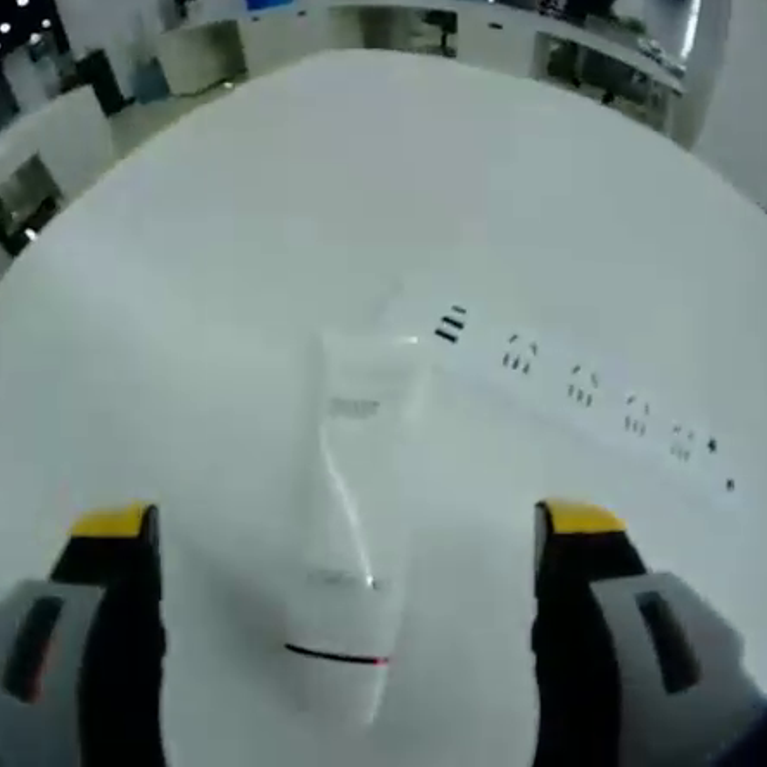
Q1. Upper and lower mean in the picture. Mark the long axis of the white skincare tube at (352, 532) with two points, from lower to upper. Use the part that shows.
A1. (330, 723) and (369, 334)

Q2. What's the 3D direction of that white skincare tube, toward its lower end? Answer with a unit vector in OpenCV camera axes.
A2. x=-0.05, y=0.91, z=-0.42

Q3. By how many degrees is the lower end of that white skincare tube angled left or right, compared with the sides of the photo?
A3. 6° left.

